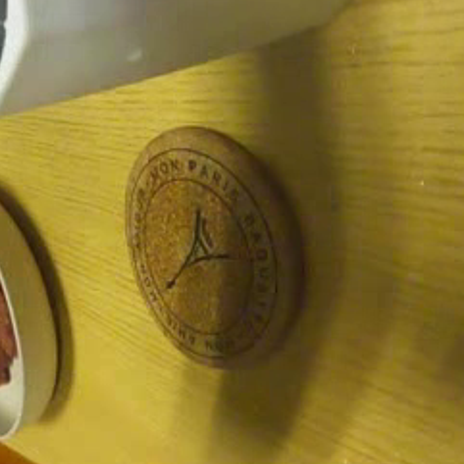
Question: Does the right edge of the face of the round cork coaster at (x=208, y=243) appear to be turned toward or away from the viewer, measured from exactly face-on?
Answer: toward the viewer

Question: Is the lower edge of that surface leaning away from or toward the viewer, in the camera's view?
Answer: away from the viewer

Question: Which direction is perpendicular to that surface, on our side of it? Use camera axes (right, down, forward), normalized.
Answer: (-0.70, 0.29, -0.66)

